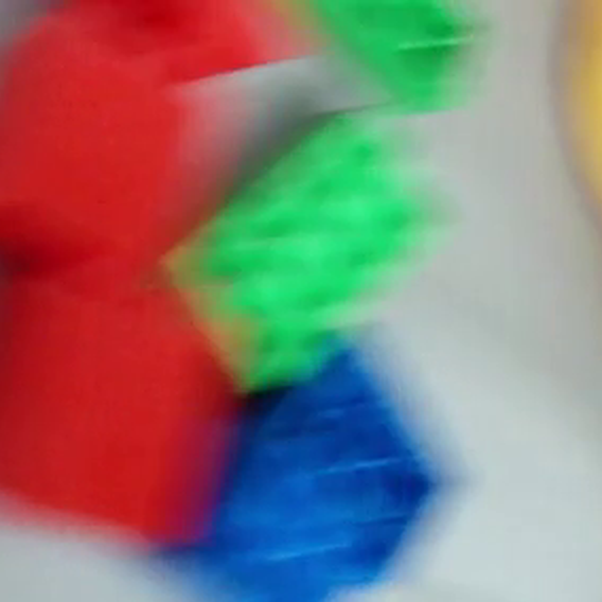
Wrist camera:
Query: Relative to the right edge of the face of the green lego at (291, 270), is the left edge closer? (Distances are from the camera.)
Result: Yes
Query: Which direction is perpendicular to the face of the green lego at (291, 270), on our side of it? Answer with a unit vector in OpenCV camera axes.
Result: (0.67, -0.03, -0.74)
